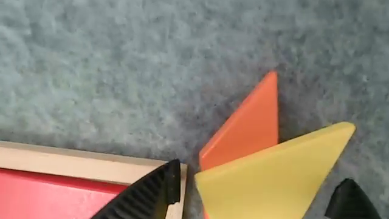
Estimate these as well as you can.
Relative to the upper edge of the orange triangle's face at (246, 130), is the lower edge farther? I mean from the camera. yep
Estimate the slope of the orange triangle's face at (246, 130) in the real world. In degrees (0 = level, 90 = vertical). 0 degrees
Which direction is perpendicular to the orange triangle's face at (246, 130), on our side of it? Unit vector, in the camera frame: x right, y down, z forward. (-0.03, 0.14, -0.99)
